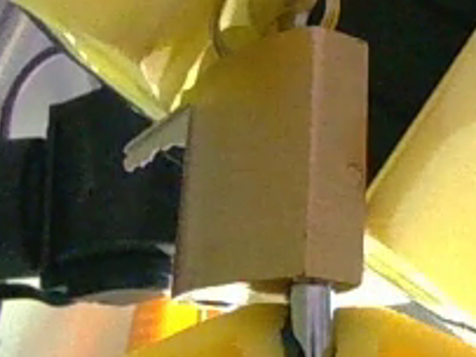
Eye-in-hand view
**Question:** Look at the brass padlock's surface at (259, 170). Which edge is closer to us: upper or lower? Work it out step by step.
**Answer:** Normal (right, down, forward): x=-0.74, y=-0.26, z=-0.62
Result: the lower edge

